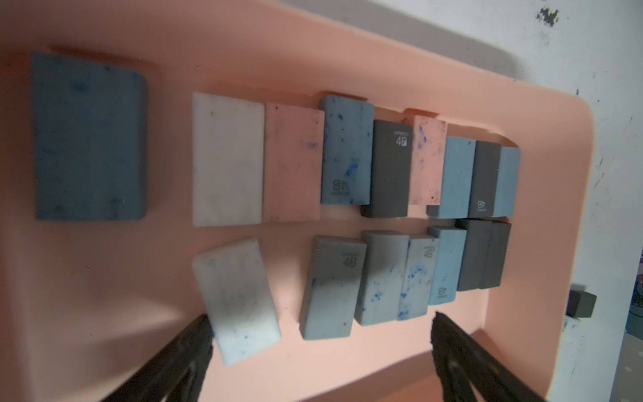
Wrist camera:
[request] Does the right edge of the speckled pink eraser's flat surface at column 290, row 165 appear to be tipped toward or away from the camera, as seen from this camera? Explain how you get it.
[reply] Normal (right, down, forward): (0.40, 0.14, -0.91)
Result: away from the camera
